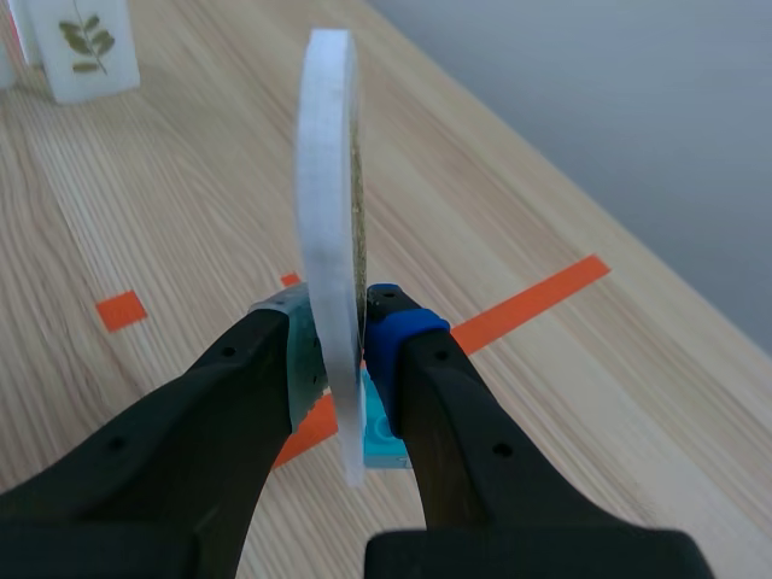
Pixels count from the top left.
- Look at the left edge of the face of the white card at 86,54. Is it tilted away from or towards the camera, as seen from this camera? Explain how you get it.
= Normal (right, down, forward): x=0.70, y=0.59, z=-0.40
Result: Towards.
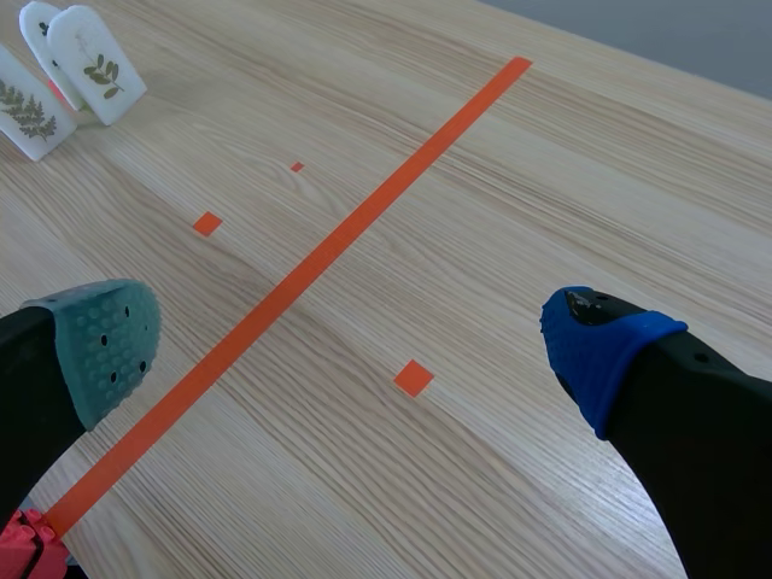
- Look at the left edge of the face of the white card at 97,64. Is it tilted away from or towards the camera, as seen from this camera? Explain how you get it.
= Normal (right, down, forward): x=0.82, y=0.39, z=-0.41
Result: Towards.
